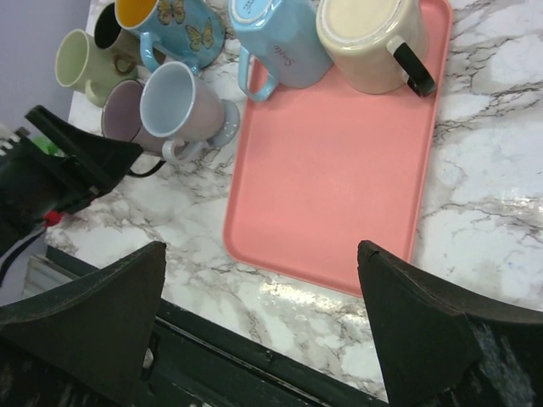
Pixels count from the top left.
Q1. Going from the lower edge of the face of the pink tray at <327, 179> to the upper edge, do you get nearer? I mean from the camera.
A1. No.

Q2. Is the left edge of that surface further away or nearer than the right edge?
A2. Further away.

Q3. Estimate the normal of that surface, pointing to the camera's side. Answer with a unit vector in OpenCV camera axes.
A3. x=-0.50, y=-0.10, z=-0.86

